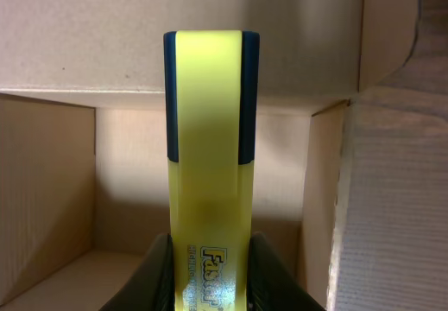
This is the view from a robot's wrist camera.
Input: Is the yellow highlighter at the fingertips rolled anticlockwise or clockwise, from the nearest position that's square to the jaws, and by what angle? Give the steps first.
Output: Ends: upper column 207, row 30; lower column 211, row 310
Axis, lower to upper (right, down, forward): x=0.00, y=-0.97, z=-0.22
Fingers: x=-0.04, y=-0.42, z=0.91
Result: 1° anticlockwise.
